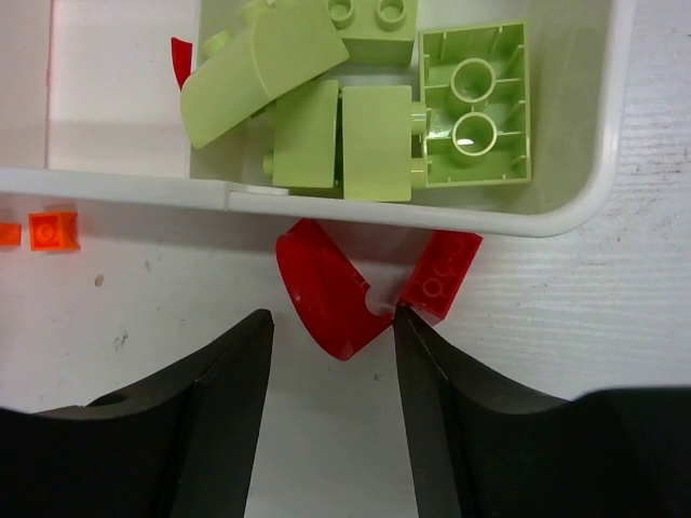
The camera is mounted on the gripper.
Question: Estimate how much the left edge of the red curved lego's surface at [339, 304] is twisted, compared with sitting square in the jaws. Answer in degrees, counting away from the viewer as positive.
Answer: -16

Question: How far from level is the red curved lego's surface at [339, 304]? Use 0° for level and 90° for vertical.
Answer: 28 degrees

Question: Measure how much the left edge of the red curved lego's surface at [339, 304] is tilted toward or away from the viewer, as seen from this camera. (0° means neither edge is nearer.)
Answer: toward by 15 degrees

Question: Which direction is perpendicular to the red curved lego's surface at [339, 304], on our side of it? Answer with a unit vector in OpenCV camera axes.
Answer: (0.26, -0.11, -0.96)

